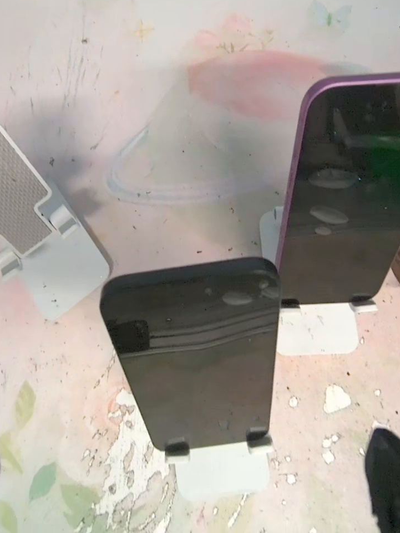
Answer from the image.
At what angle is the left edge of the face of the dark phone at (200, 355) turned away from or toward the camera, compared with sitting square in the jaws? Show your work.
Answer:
Normal (right, down, forward): x=0.11, y=0.73, z=-0.67
Line between the fingertips: x=1.00, y=-0.01, z=0.05
Result: Toward the camera by 4°
